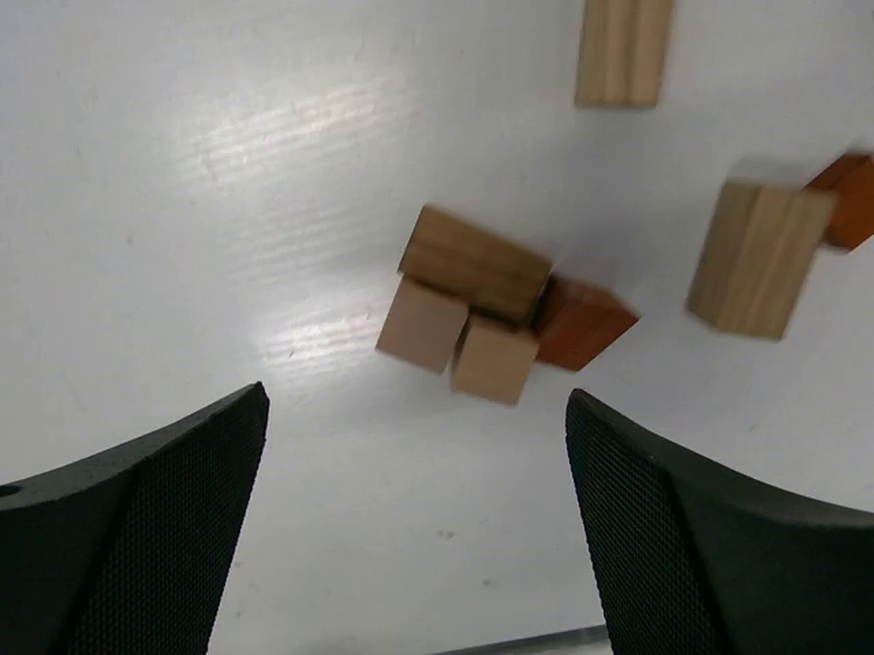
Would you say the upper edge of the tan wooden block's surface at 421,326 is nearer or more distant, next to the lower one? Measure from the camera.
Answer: Nearer
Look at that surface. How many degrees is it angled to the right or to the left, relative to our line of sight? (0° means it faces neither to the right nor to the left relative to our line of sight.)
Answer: Left by 1°
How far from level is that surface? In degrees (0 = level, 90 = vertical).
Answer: 3°
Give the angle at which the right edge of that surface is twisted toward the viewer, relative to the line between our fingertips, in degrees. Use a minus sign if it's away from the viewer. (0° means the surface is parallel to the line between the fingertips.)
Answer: -1
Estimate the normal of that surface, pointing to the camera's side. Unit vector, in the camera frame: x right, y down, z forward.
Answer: [0.01, 0.28, -0.96]
